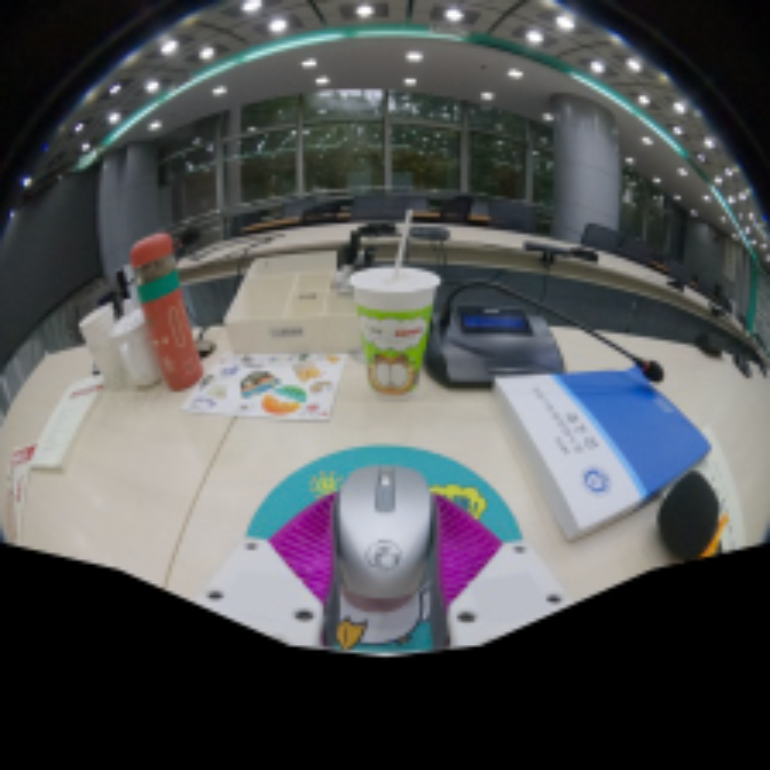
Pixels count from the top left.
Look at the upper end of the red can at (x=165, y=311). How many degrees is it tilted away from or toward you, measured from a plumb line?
3 degrees away from me

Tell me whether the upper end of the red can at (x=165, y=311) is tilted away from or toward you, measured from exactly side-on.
toward me

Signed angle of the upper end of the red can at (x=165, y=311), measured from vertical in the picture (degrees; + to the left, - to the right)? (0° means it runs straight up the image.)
14

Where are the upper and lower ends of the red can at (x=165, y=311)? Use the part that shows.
(x=151, y=235) and (x=188, y=386)

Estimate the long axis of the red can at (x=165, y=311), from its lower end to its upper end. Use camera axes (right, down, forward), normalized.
(-0.02, -0.84, -0.55)

